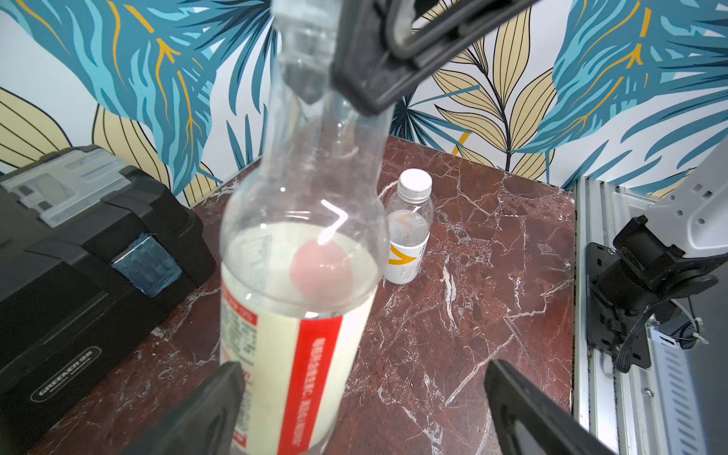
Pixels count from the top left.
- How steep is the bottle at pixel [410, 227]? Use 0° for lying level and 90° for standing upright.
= 80°
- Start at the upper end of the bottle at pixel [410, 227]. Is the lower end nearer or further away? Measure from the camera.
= Further away
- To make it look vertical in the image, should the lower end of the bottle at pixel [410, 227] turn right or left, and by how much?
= Turn it right by 7°
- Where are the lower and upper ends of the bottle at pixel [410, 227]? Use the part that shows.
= [402, 285] and [417, 168]
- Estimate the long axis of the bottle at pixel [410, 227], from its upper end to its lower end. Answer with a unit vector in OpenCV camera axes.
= [0.01, 0.78, 0.63]
